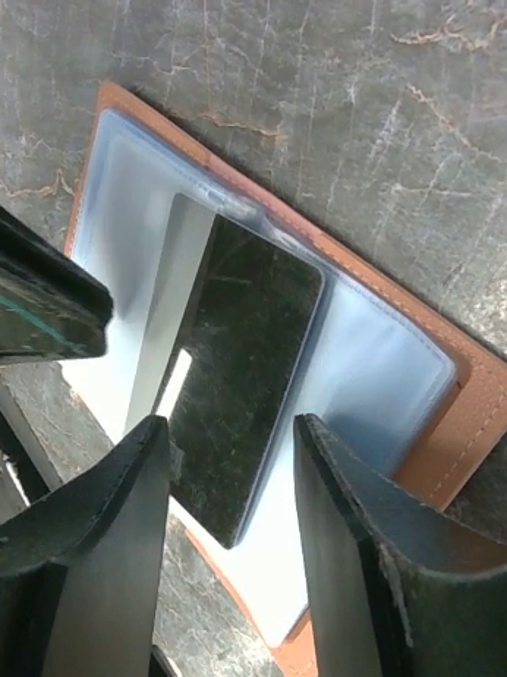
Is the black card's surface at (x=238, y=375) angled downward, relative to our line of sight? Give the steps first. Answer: Normal (right, down, forward): (-0.69, 0.10, -0.72)
Result: Yes.
